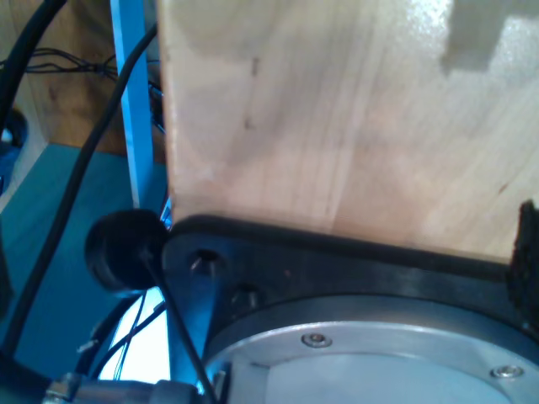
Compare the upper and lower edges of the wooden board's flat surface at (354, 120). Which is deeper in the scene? Lower
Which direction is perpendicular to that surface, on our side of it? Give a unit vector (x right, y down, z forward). [-0.11, 0.70, -0.71]
